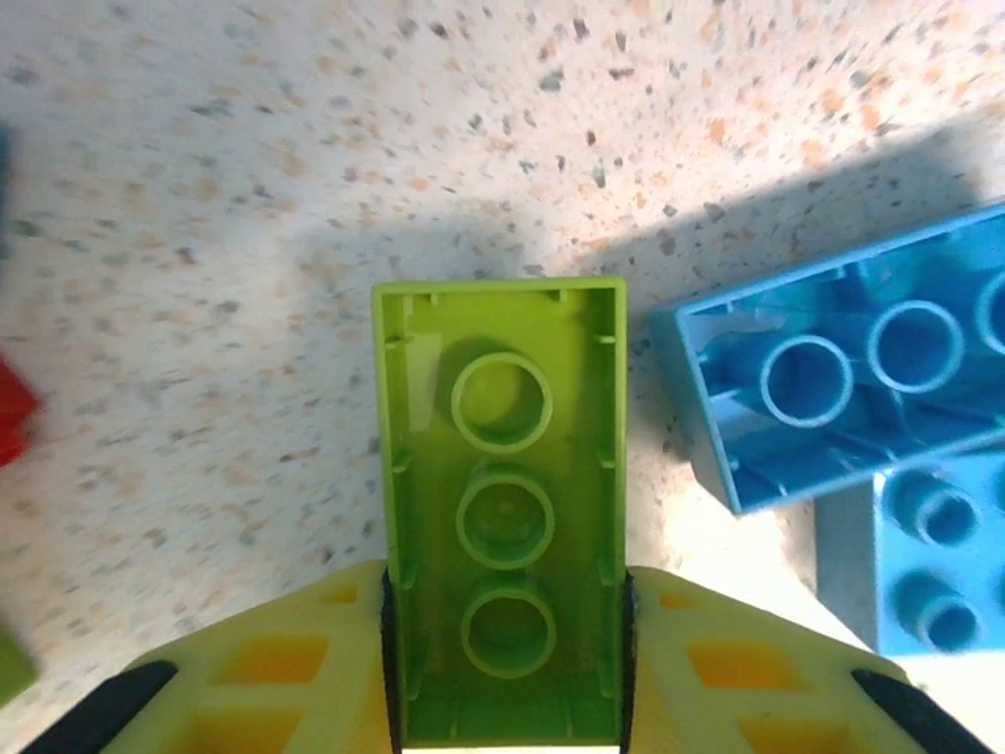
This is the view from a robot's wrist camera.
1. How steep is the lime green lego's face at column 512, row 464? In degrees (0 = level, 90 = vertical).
1°.
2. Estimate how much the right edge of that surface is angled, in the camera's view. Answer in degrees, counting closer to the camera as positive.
1
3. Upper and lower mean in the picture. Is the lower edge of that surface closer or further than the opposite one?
Further.
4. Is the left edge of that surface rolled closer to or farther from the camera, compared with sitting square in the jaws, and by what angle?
0°.
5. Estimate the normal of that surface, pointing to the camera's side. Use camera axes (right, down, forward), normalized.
[-0.03, 0.12, -0.99]
